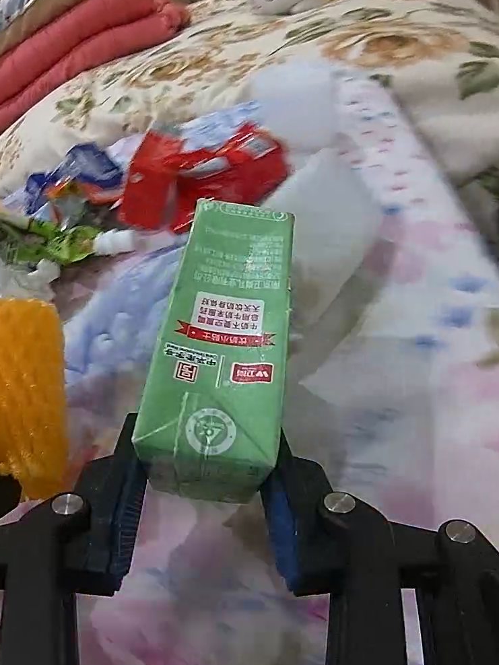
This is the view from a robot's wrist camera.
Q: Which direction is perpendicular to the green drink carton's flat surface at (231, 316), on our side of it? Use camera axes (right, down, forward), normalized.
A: [0.02, -0.56, -0.83]
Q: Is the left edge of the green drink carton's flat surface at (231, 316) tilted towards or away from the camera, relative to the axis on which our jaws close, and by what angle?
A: 5° away from the camera.
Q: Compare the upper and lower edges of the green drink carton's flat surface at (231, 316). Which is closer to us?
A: The lower edge.
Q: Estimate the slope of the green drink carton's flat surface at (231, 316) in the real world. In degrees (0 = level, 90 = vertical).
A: 19°.
